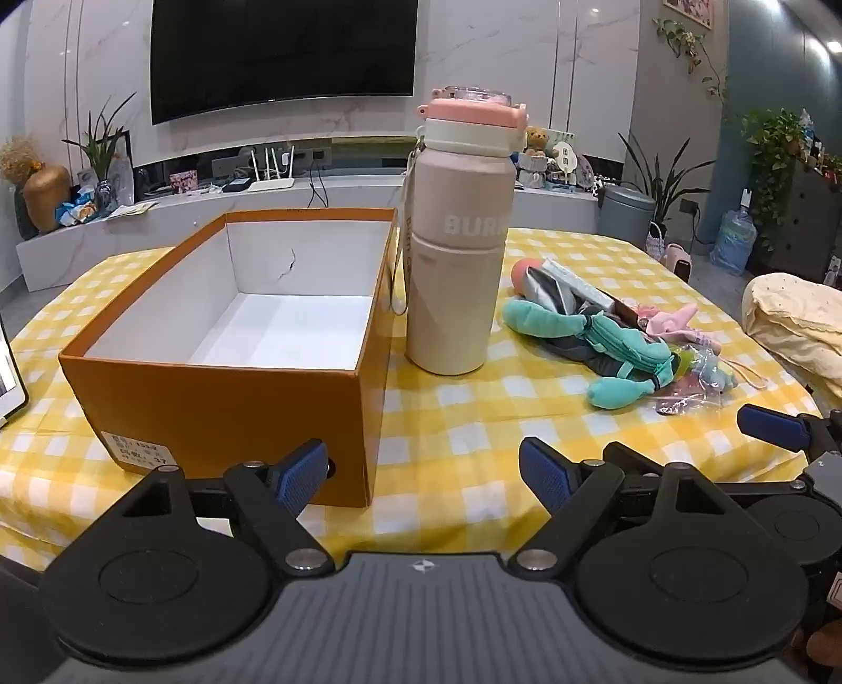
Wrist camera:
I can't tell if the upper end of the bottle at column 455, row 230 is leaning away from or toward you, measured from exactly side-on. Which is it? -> toward me
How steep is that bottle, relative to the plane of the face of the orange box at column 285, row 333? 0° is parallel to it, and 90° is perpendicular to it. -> 86 deg
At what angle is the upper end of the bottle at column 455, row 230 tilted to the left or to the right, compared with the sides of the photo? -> 5 deg to the right
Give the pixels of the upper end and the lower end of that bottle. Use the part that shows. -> column 468, row 87 and column 441, row 375
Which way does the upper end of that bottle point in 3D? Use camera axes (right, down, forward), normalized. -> x=0.05, y=-0.84, z=-0.54
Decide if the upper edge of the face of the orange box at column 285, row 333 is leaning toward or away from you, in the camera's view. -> away from me
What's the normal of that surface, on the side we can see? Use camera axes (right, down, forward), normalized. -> x=0.05, y=-0.81, z=-0.59
